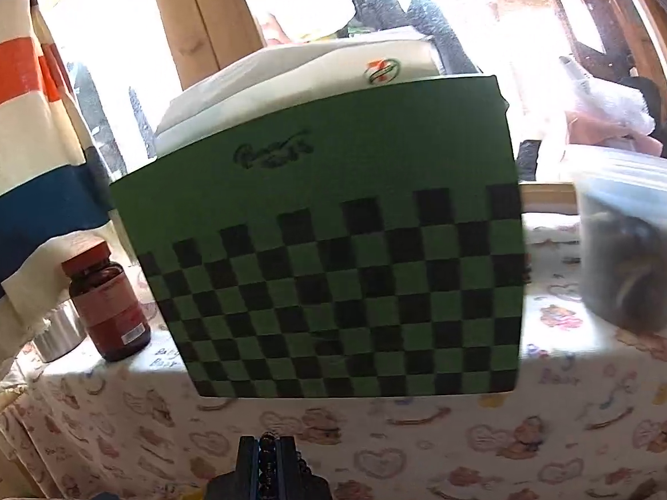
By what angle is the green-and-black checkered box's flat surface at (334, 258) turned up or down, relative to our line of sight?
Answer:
down by 20°
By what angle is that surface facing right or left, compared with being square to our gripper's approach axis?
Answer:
left by 22°
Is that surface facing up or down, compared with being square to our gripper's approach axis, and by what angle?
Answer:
down by 23°
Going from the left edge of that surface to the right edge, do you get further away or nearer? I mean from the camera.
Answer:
nearer
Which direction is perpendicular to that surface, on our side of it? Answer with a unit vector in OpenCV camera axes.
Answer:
(-0.18, 0.32, -0.93)
